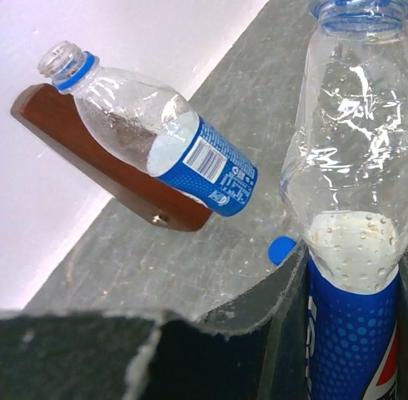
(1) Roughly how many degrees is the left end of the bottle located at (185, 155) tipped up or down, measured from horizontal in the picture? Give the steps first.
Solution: Ends: left (45, 54); right (288, 230)
Result: up by 36°
